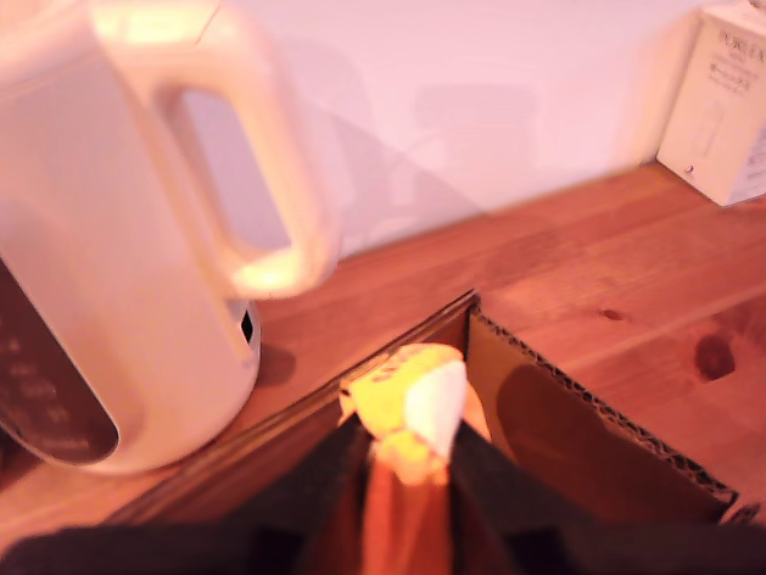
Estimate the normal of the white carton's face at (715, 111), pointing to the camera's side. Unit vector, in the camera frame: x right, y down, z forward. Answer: [-0.91, 0.33, -0.23]
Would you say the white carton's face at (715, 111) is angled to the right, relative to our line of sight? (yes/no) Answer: no
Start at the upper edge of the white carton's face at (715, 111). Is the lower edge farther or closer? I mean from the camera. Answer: farther
